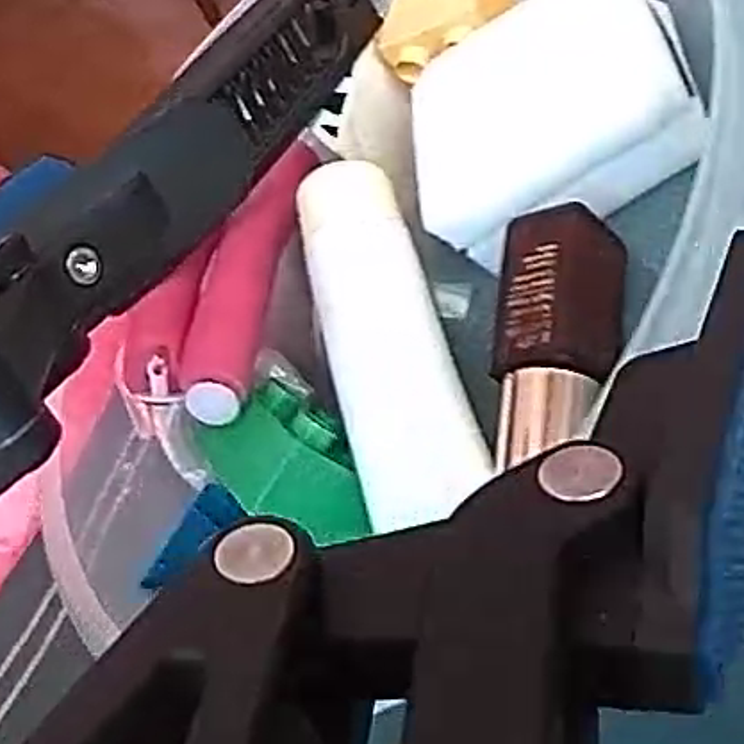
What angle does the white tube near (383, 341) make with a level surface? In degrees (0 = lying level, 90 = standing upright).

15 degrees

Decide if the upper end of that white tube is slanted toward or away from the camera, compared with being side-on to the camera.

Away

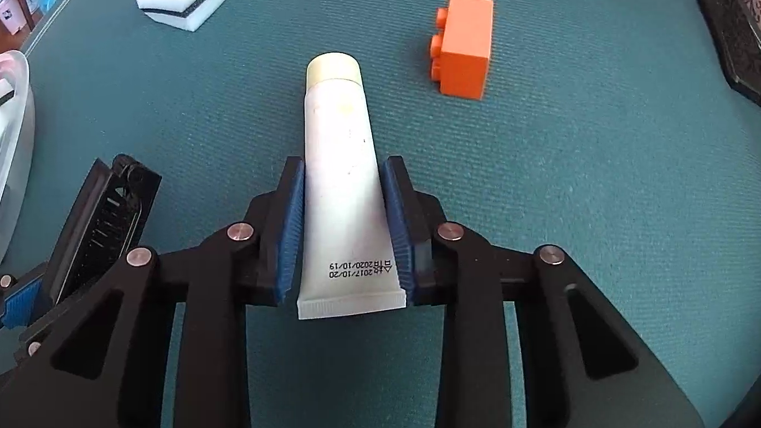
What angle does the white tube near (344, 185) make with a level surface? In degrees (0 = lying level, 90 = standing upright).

5 degrees

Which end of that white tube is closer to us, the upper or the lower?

Lower

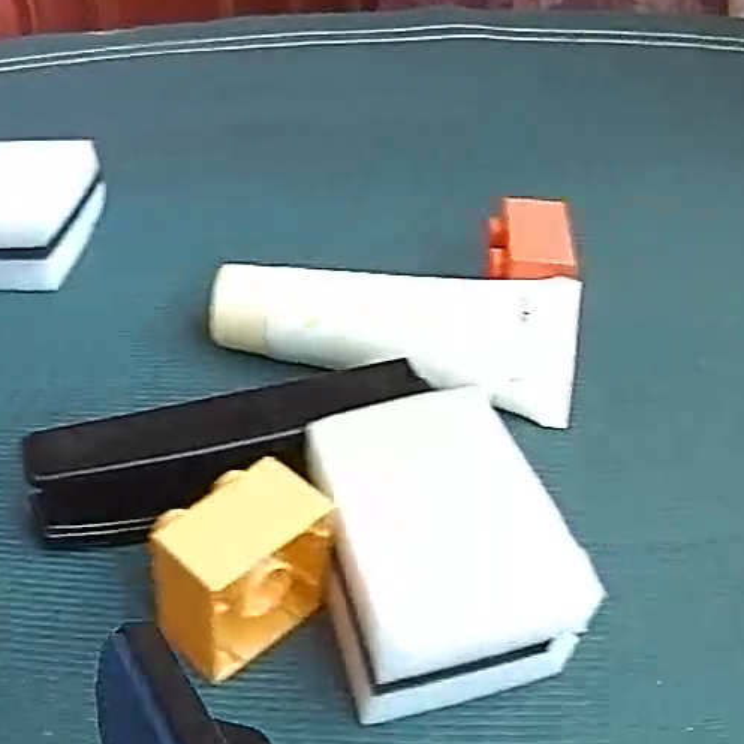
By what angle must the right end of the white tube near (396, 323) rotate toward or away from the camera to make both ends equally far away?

Turn it away from the camera by 1 degree

